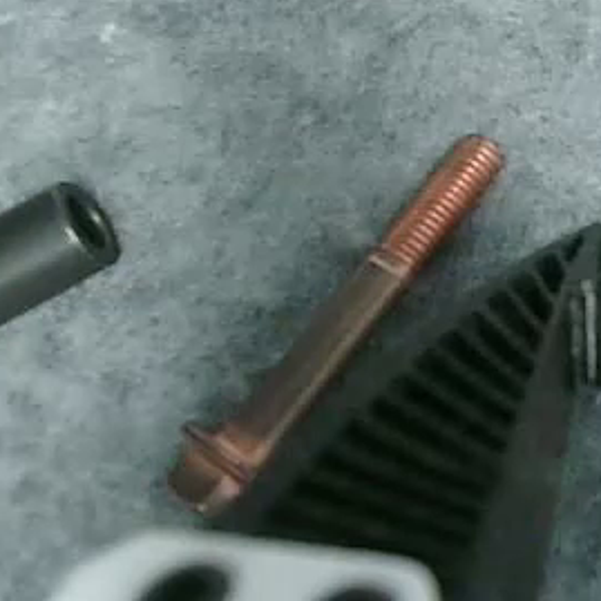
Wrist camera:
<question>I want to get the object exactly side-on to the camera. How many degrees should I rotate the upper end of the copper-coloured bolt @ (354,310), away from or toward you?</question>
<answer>turn it 3° toward me</answer>
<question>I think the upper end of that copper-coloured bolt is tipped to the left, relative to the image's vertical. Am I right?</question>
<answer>no</answer>
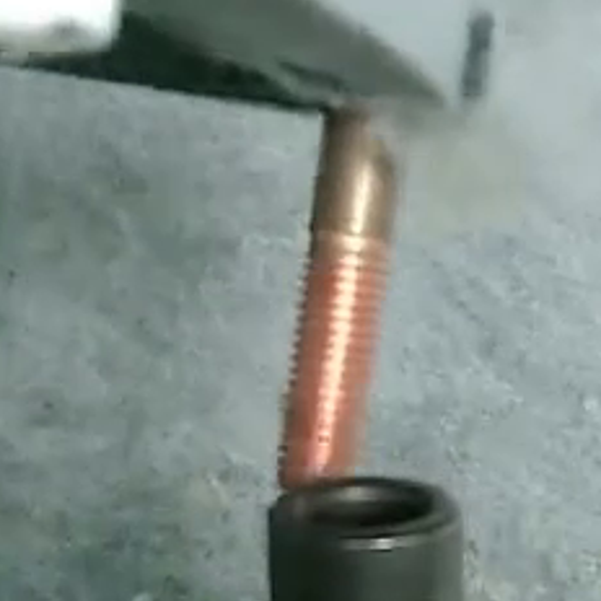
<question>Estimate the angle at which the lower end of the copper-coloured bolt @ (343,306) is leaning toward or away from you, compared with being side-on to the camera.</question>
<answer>2° toward me</answer>
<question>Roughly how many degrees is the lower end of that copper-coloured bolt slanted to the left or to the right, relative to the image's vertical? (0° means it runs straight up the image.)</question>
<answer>9° to the left</answer>
